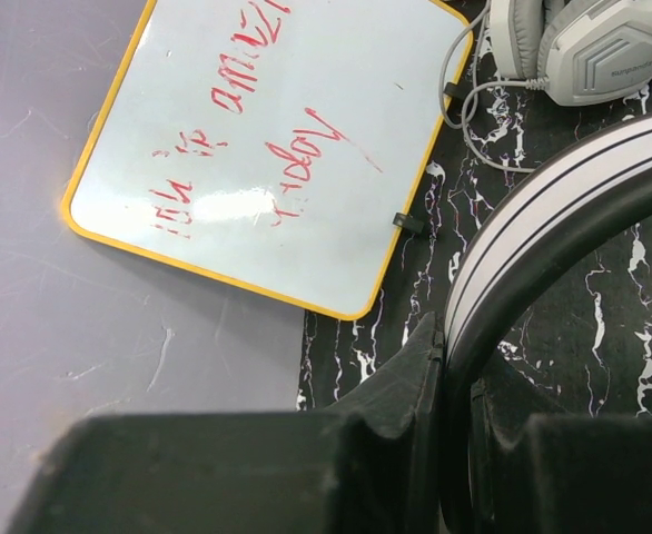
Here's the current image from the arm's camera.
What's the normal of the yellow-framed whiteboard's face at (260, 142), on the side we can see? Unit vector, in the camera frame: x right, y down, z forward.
(0.14, 0.07, -0.99)
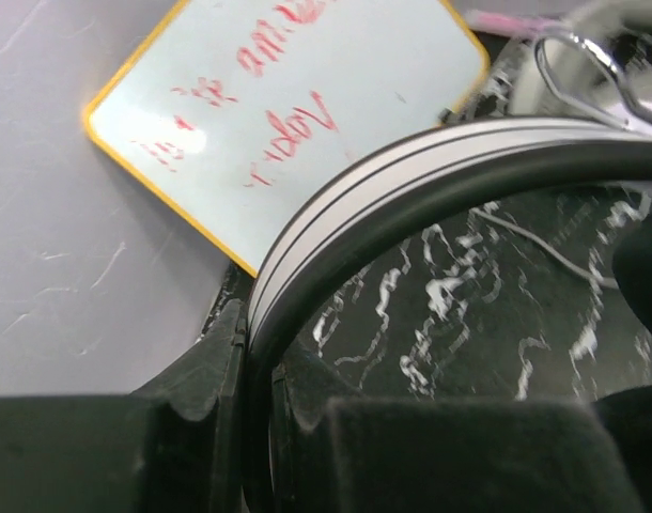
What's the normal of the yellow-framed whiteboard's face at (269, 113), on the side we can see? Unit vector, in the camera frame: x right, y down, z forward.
(0.36, 0.21, -0.91)
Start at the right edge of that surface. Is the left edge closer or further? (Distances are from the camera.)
Closer.
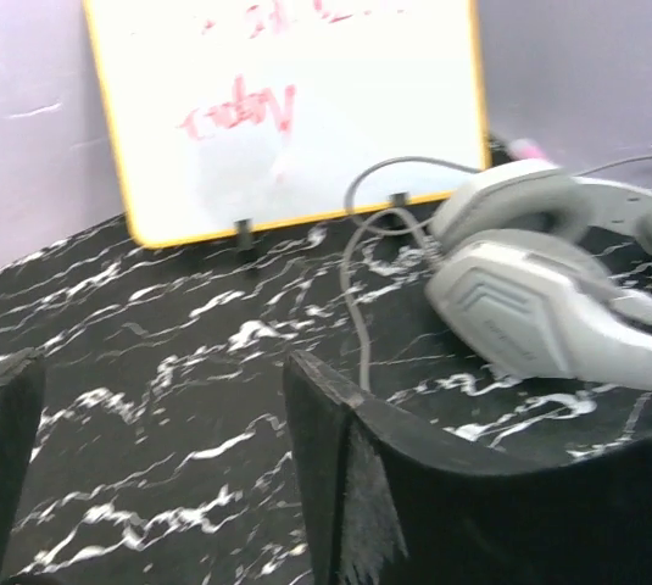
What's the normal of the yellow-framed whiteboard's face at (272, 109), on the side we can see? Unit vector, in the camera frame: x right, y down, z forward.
(0.10, 0.19, -0.98)
